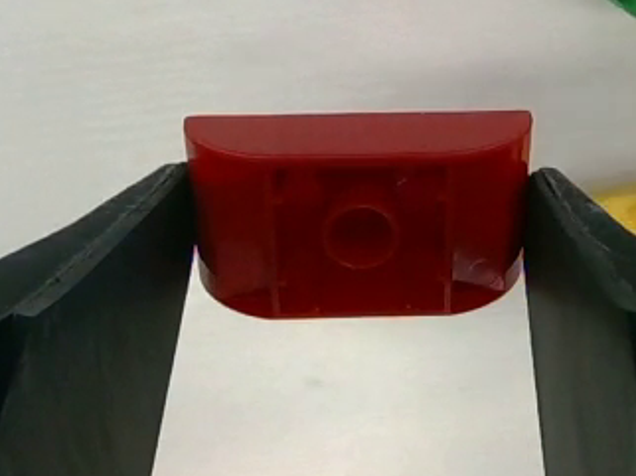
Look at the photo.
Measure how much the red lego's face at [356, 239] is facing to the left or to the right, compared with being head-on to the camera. 1° left
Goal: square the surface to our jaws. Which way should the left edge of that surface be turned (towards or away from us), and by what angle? Turn it 1° away from us
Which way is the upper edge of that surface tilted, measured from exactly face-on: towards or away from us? Towards
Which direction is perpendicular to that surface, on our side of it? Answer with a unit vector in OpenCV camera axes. [-0.05, 0.55, -0.83]
